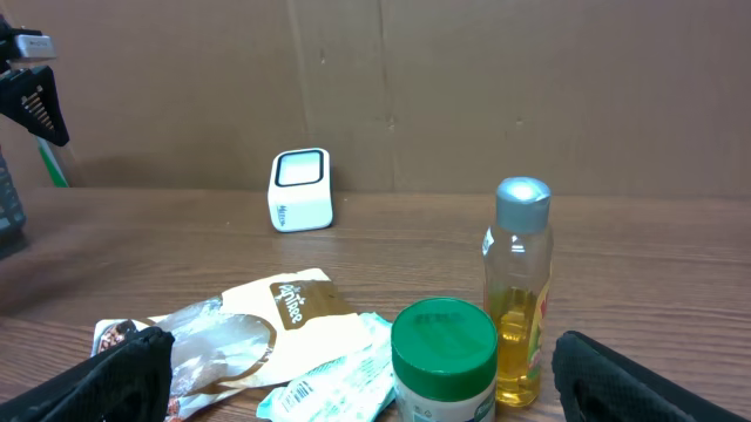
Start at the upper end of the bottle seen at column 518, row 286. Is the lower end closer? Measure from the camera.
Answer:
No.
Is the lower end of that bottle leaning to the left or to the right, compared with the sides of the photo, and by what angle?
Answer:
0°.
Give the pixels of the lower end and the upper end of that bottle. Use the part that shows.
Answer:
column 517, row 407 and column 519, row 177
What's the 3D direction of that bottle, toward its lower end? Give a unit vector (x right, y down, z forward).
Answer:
[0.11, 0.94, 0.31]
